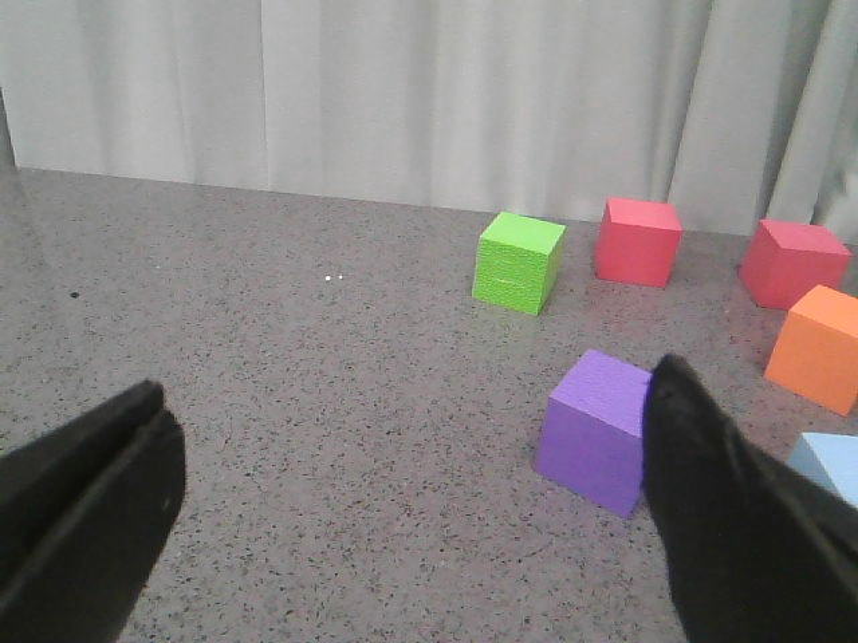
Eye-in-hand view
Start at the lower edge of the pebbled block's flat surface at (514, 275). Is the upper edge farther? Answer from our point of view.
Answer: no
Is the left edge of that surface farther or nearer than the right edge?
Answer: farther
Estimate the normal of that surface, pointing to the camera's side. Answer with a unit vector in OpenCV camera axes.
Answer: x=-0.43, y=0.49, z=-0.76
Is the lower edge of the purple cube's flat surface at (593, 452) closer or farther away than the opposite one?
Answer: farther away
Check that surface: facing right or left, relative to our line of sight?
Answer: left
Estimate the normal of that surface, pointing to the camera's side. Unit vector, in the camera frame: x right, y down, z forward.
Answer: x=-0.57, y=0.43, z=-0.70
